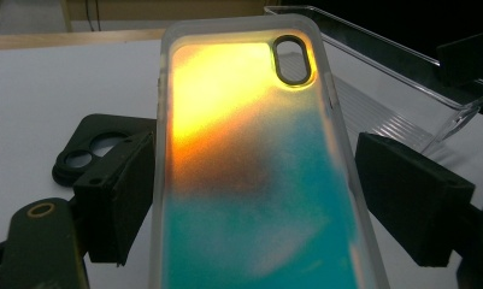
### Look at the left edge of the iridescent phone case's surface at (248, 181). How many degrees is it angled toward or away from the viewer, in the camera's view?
3° toward the viewer

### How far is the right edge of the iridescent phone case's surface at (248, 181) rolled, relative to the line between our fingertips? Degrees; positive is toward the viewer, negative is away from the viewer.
1

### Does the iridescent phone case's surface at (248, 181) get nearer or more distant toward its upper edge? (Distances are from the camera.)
more distant

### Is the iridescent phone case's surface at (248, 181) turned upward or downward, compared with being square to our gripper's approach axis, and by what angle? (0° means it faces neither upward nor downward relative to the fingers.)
43° upward

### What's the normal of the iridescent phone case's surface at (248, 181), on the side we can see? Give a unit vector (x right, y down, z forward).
(0.03, -0.43, -0.90)

